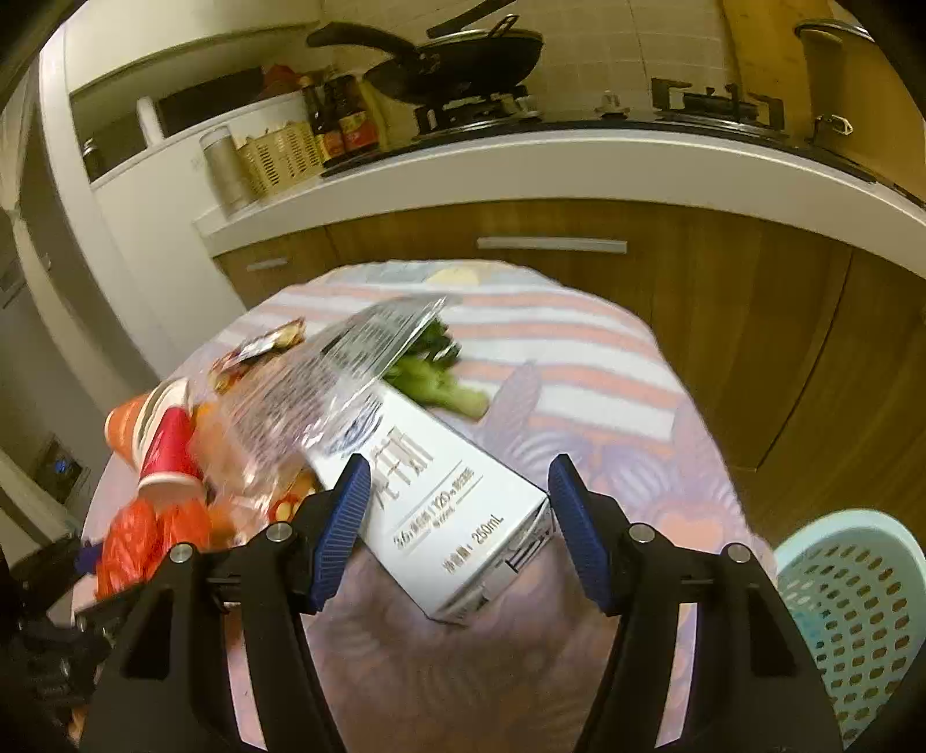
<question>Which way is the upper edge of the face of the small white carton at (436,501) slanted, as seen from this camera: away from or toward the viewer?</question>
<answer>away</answer>
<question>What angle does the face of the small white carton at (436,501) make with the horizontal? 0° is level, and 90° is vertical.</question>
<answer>7°</answer>
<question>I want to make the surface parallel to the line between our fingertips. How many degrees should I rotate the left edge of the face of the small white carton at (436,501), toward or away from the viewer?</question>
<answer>turn it 21° toward the viewer</answer>
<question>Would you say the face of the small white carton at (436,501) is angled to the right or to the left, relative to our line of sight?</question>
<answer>left</answer>
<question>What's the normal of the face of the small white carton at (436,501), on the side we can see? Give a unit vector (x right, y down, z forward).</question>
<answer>x=-0.36, y=-0.65, z=-0.67</answer>
